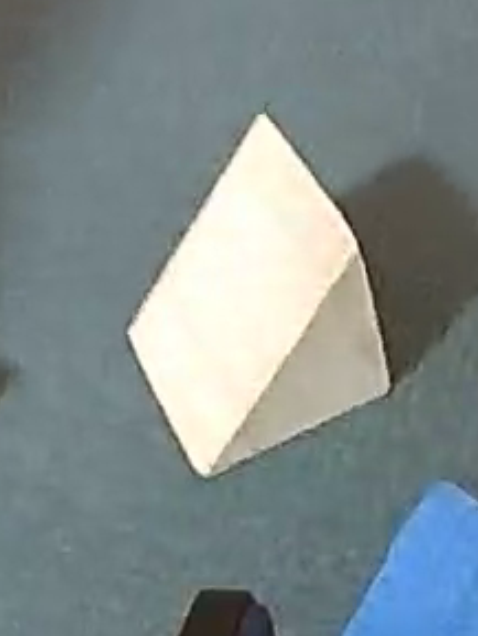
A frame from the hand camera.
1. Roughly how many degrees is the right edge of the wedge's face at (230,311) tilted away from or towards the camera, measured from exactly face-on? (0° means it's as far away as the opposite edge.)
61 degrees towards the camera
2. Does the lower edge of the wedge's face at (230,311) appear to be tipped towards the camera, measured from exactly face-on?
yep
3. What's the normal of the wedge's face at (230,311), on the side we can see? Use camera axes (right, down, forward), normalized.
(-0.85, -0.20, -0.48)
